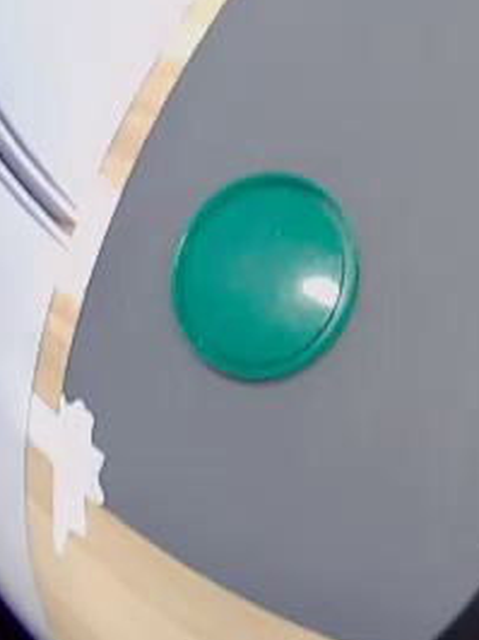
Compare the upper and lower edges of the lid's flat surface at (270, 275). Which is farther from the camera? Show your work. Normal (right, down, forward): (-0.44, -0.32, -0.84)
Result: Upper.
